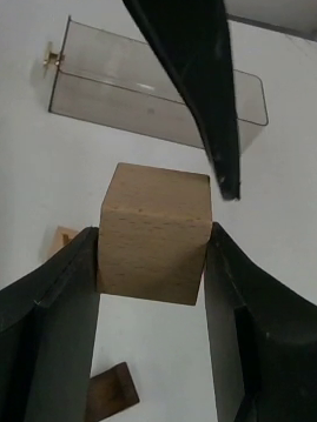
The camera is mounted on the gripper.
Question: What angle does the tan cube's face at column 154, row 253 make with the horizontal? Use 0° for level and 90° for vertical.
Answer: 63°

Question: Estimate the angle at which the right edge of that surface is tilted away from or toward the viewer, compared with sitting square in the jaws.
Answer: 3° toward the viewer

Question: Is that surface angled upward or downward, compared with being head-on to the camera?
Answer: Downward

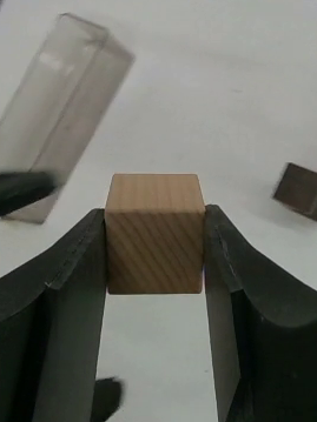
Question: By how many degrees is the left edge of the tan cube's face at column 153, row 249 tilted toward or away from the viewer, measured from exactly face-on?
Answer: 0°

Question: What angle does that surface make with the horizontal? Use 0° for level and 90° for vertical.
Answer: 42°

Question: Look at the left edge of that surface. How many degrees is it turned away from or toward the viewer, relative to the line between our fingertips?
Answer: 2° toward the viewer

